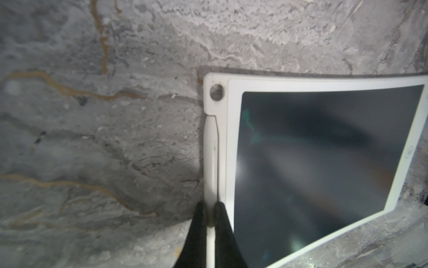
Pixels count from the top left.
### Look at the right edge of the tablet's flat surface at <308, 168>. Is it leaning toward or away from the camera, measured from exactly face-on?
Away.

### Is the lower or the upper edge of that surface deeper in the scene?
Lower.

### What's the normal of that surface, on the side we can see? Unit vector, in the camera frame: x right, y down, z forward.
(0.33, 0.30, -0.89)

